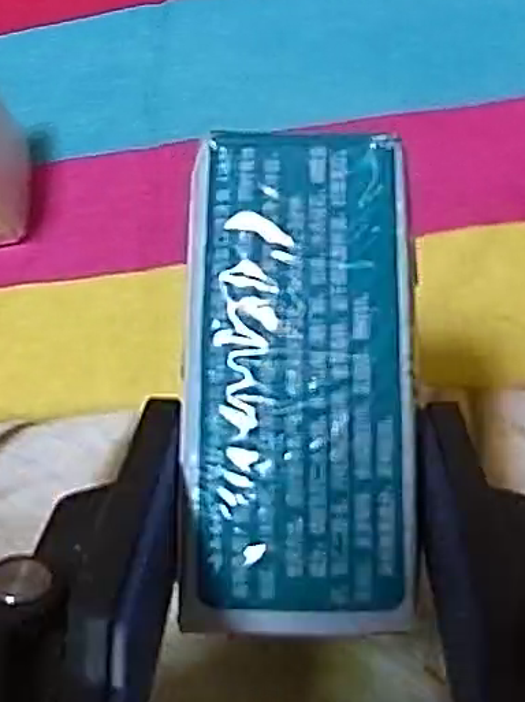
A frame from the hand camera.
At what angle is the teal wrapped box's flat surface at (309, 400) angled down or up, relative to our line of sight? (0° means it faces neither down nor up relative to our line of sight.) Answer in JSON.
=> {"direction": "up", "degrees": 7}
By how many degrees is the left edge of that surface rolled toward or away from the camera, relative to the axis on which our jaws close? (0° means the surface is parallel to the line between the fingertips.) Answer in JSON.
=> {"direction": "away", "degrees": 1}
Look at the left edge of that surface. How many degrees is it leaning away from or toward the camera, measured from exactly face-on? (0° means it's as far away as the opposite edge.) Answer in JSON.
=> {"direction": "none", "degrees": 0}
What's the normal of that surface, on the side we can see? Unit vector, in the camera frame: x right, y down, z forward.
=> (-0.06, -0.18, -0.98)
